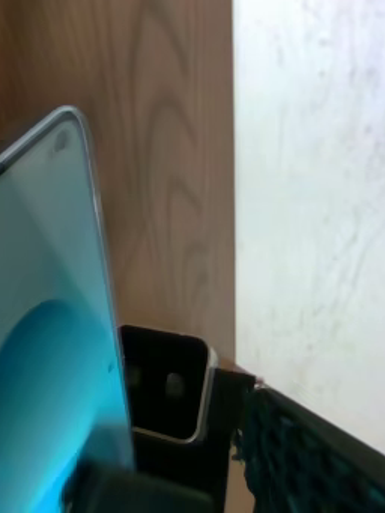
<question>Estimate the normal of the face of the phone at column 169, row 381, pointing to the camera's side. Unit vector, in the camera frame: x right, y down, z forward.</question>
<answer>x=-0.10, y=-0.30, z=-0.95</answer>
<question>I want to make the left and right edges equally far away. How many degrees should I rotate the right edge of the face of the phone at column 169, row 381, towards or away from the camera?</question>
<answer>turn it 8 deg away from the camera</answer>
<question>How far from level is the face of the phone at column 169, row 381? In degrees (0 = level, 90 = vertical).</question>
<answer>82 deg</answer>
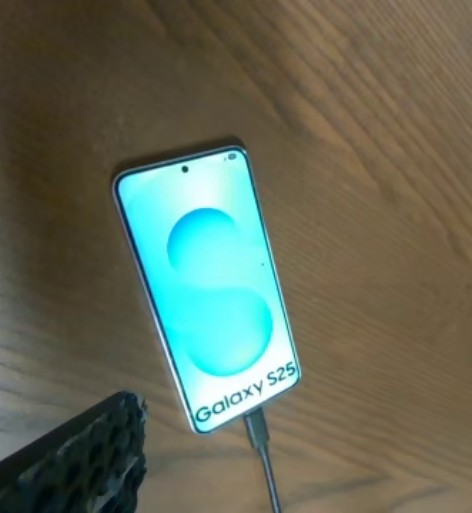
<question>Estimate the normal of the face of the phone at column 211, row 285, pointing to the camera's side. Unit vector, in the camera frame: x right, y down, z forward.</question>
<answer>x=0.40, y=0.14, z=-0.91</answer>
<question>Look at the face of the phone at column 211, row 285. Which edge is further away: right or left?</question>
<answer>right</answer>
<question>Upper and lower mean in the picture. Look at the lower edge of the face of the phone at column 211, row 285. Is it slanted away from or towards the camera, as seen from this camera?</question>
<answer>away</answer>
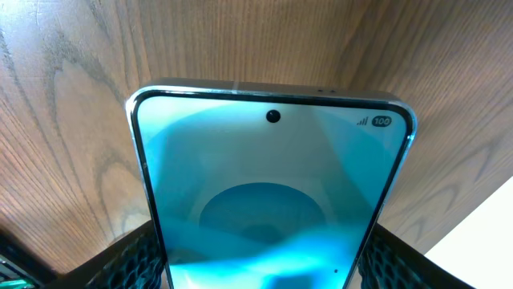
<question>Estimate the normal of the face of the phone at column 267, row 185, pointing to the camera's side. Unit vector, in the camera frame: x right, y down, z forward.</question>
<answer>x=-0.04, y=0.48, z=-0.88</answer>
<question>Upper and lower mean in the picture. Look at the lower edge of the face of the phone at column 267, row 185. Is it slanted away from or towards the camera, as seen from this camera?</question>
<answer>away</answer>
